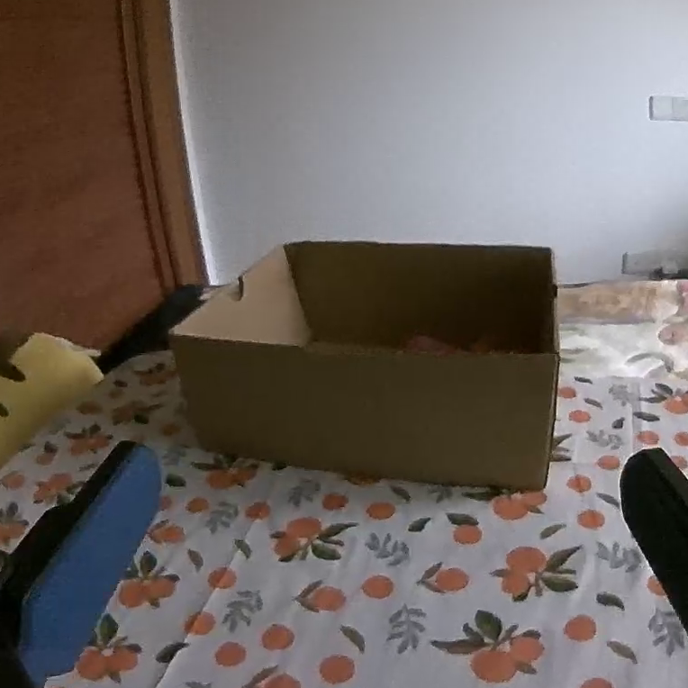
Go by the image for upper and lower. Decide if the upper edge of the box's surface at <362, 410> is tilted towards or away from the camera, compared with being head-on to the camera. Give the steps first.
Normal (right, down, forward): x=-0.30, y=0.50, z=-0.81
Result: towards the camera
